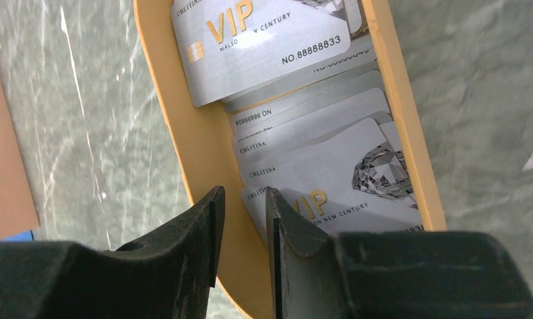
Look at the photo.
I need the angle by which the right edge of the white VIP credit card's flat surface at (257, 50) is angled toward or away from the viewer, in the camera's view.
25° toward
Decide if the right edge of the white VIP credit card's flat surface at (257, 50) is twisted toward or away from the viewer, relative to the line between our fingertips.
toward
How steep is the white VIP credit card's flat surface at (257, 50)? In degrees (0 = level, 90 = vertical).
9°
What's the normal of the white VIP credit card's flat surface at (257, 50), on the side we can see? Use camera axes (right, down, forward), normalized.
(-0.40, 0.19, -0.90)
